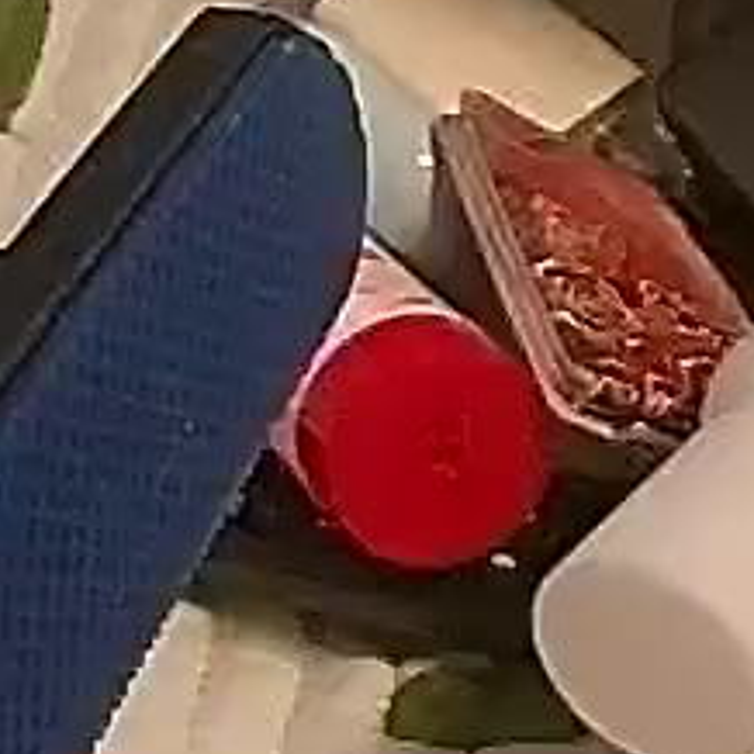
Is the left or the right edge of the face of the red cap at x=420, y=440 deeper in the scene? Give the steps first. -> Normal (right, down, forward): x=0.31, y=0.23, z=-0.92
Result: the right edge
